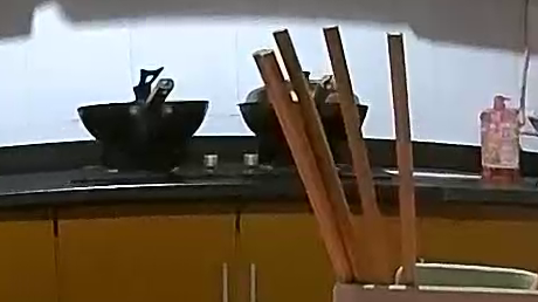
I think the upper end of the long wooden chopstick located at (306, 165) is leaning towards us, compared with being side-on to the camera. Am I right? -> Yep
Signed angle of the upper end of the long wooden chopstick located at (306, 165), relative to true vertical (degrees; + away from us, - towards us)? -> -18
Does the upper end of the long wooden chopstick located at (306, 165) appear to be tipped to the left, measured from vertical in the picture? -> Yep
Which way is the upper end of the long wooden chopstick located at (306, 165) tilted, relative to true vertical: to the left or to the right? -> To the left
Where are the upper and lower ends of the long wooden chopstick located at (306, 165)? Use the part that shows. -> (259, 50) and (348, 282)
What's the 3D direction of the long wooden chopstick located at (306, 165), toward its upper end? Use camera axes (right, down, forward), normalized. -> [-0.35, -0.89, -0.28]
